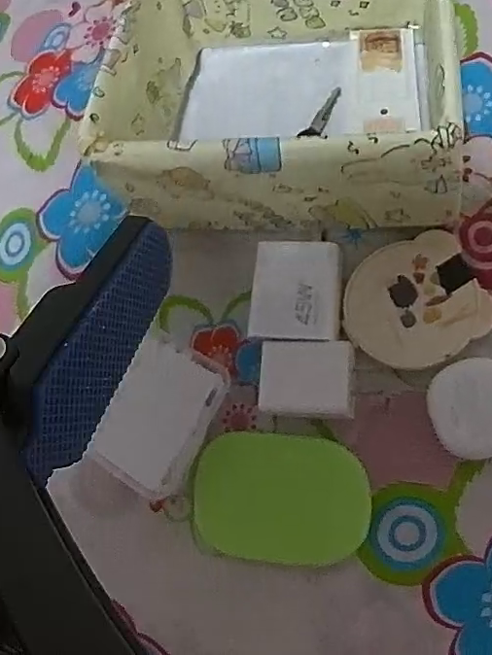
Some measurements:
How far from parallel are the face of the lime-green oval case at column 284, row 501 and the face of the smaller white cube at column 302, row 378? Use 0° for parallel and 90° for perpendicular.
2 degrees.
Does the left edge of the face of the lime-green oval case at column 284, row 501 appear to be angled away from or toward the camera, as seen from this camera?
Away from the camera.
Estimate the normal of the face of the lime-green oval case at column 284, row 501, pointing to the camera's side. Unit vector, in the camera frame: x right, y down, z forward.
[-0.29, -0.26, -0.92]
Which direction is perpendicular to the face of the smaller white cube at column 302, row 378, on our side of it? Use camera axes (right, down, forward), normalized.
[-0.30, -0.29, -0.91]
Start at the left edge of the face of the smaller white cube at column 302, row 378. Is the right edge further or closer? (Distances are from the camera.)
Closer.
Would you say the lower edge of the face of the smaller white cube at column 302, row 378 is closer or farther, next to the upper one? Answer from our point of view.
Closer.
